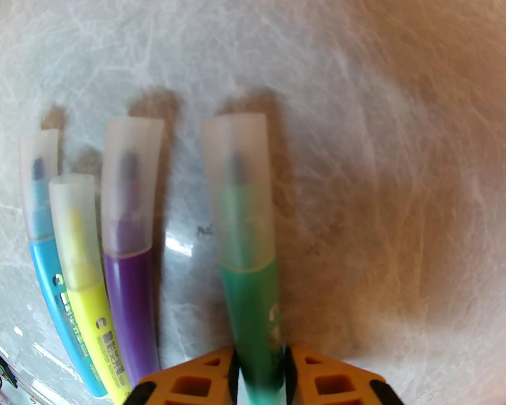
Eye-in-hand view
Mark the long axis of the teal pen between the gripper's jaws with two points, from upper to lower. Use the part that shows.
(231, 114) and (268, 404)
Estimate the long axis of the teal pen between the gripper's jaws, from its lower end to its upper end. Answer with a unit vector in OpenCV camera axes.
x=-0.11, y=-0.97, z=-0.23
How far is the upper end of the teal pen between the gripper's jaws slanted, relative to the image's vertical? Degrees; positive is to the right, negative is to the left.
-7
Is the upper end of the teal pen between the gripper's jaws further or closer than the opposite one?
Closer
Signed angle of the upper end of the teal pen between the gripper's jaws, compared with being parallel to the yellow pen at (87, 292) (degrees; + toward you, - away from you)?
0
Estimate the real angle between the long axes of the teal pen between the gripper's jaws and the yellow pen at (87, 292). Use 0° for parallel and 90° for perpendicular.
12 degrees
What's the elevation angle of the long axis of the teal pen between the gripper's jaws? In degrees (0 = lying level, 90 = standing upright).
2 degrees
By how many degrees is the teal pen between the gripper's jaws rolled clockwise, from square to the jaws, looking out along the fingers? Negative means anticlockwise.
-6
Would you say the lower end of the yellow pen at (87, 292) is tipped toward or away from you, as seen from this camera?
Away
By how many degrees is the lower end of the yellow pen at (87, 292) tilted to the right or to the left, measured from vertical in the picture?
Right by 13 degrees
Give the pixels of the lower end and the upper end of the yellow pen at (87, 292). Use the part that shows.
(126, 403) and (73, 174)
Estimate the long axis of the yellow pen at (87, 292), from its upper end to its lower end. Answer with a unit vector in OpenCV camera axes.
x=-0.10, y=0.97, z=0.23
